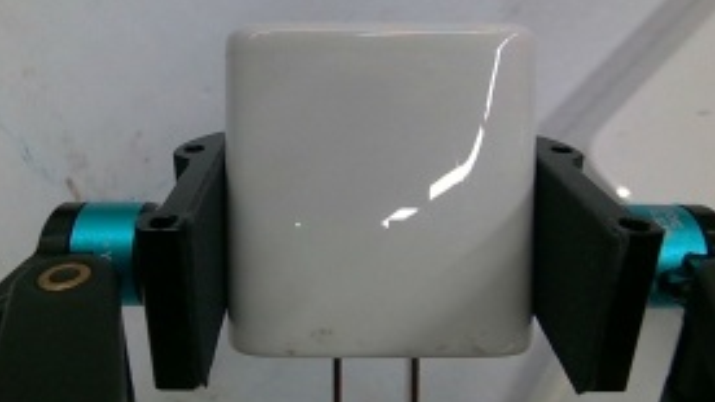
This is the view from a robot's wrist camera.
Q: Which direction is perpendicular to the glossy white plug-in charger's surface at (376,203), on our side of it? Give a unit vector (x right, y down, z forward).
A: x=0.04, y=0.14, z=-0.99
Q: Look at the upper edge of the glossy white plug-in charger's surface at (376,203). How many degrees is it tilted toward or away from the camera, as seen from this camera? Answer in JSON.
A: {"direction": "toward", "degrees": 8}
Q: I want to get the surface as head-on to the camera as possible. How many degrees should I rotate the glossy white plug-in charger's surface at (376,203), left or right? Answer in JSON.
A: {"turn": "left", "degrees": 4}
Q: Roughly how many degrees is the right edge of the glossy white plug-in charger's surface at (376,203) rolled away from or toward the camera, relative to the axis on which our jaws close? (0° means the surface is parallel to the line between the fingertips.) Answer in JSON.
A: {"direction": "toward", "degrees": 2}
